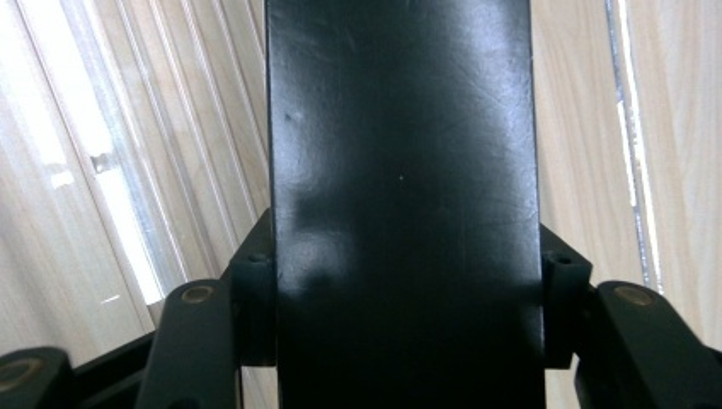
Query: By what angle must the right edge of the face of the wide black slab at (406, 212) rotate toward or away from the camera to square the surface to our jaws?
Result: 0 deg
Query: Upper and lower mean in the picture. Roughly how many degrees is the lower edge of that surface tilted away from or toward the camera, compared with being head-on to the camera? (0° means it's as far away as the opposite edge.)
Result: 1 deg away from the camera
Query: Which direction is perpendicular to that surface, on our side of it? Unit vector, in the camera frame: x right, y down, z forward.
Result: x=0.01, y=-0.01, z=-1.00
